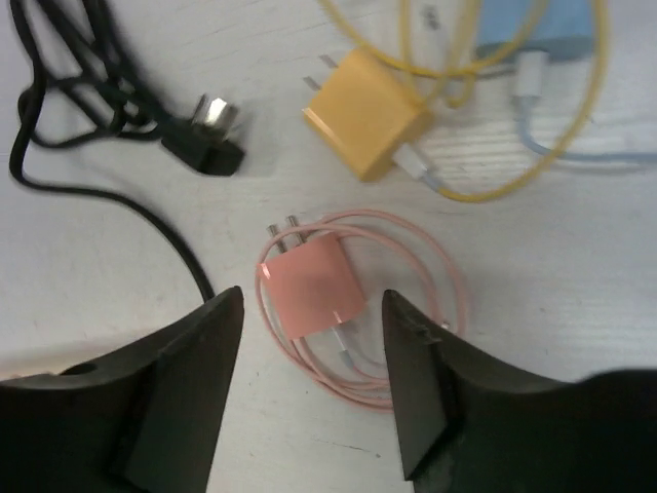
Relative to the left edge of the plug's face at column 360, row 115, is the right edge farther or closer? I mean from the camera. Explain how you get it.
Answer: Normal (right, down, forward): (-0.43, 0.14, -0.89)
Result: closer
